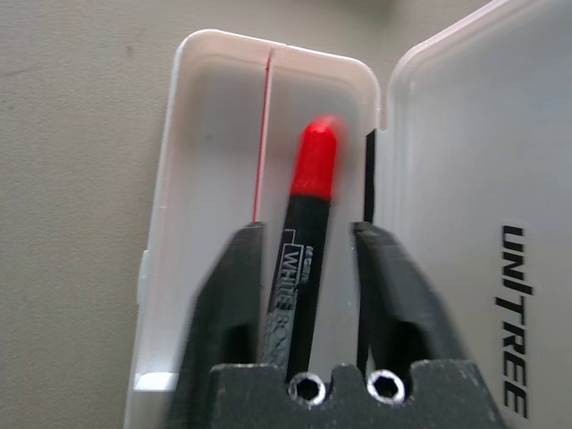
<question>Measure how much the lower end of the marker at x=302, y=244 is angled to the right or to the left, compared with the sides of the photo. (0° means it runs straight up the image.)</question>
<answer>Left by 9°</answer>
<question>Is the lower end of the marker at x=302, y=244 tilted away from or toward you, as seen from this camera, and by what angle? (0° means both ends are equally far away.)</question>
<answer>Toward by 8°</answer>
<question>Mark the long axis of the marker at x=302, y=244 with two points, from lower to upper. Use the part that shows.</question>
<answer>x=281, y=379 and x=322, y=115</answer>
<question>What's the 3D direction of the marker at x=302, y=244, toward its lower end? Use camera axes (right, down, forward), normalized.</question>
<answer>[-0.16, 0.97, -0.20]</answer>
